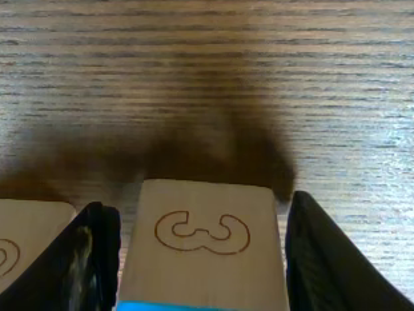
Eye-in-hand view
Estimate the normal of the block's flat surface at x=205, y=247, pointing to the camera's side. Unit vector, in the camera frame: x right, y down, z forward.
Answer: x=0.03, y=-0.76, z=-0.65
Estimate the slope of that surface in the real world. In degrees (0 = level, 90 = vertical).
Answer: 88 degrees
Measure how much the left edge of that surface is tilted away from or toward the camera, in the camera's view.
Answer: 3 degrees toward
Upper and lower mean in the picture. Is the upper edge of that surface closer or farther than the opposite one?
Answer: farther
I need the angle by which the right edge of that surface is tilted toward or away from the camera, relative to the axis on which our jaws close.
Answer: 0 degrees
